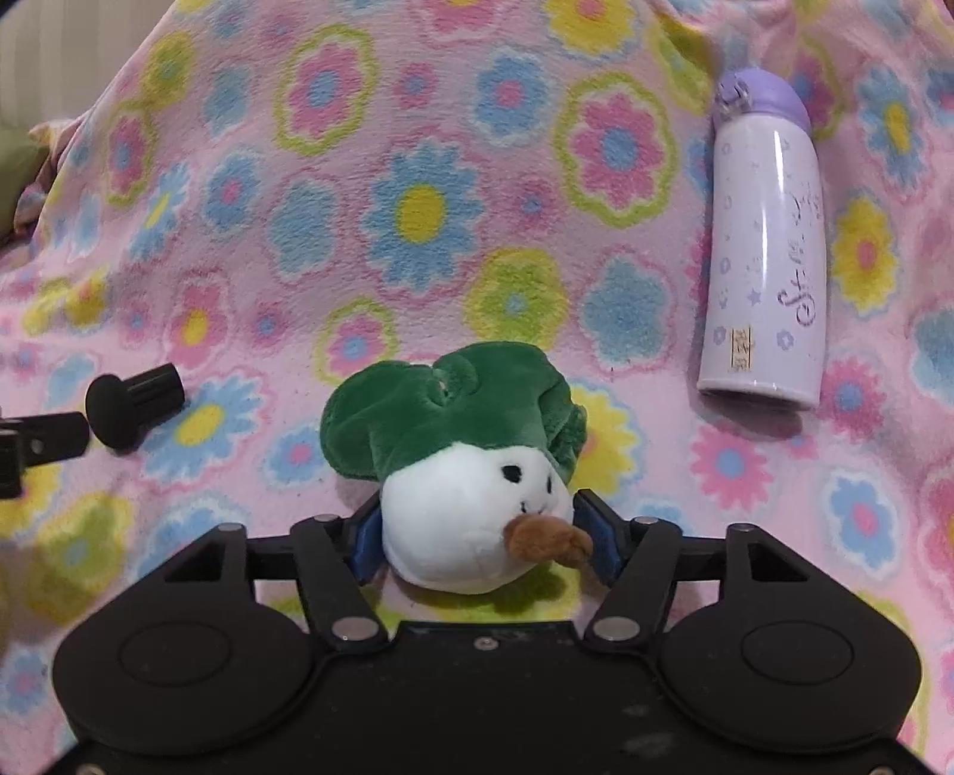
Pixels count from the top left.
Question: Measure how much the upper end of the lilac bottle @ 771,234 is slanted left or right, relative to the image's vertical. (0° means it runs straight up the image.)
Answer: right by 1 degree

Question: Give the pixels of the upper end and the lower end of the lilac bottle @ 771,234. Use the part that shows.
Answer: 759,67 and 756,401

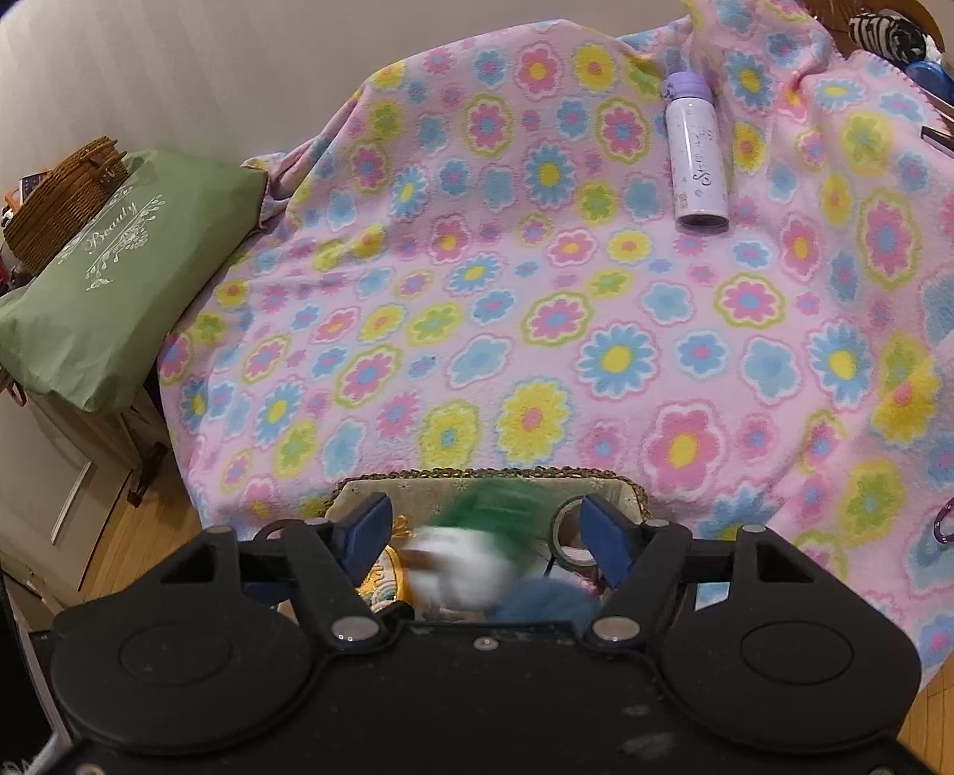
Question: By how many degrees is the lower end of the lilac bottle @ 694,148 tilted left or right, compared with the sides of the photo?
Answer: right by 6 degrees

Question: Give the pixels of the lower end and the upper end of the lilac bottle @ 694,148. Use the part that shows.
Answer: 700,226 and 684,71

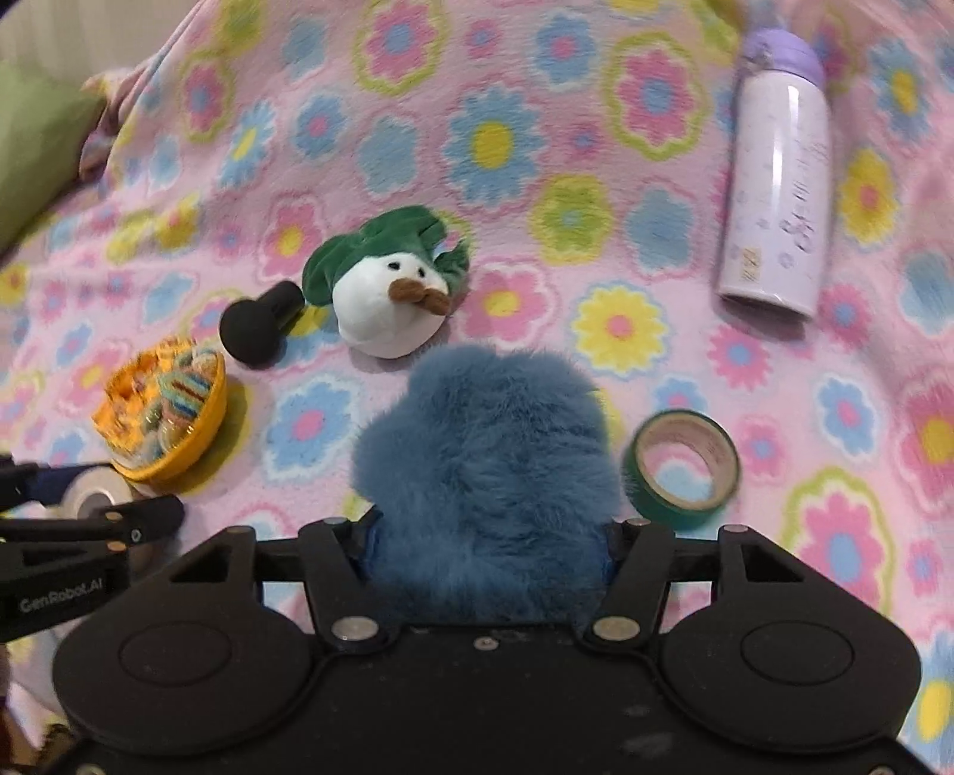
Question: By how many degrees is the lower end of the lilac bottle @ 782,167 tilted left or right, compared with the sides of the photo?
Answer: 0 degrees

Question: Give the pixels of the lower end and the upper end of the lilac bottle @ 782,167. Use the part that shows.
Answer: 771,308 and 772,27

